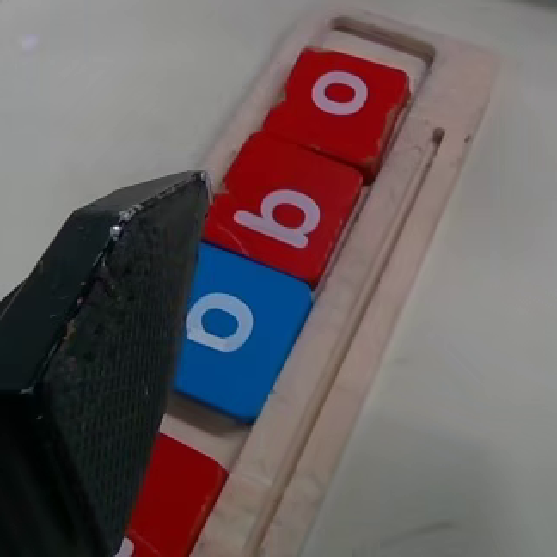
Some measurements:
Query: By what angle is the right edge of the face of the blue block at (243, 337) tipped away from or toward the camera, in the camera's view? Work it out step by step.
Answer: Normal (right, down, forward): (-0.05, -0.38, -0.92)
Result: toward the camera by 6 deg
